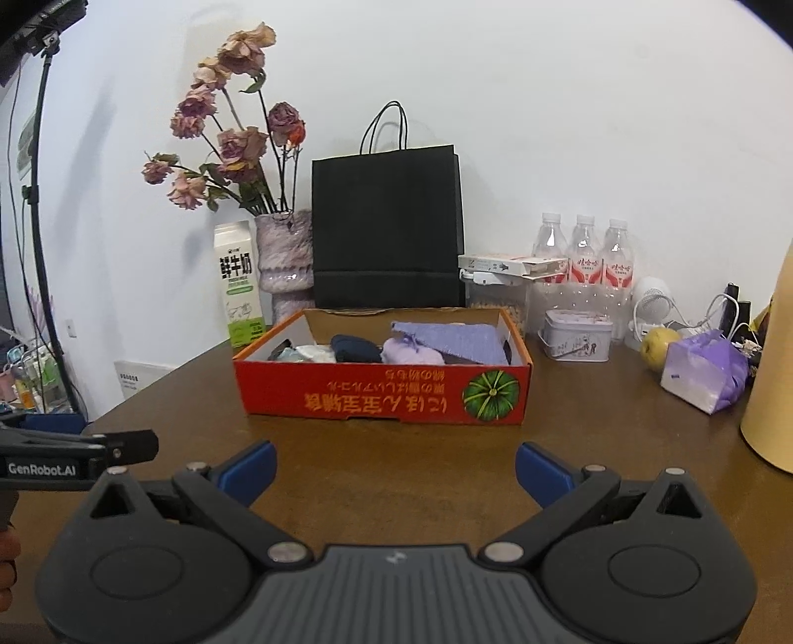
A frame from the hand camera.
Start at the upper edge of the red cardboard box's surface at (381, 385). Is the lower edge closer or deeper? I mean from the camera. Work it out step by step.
Normal (right, down, forward): [-0.14, 0.33, -0.93]
Result: Deeper.
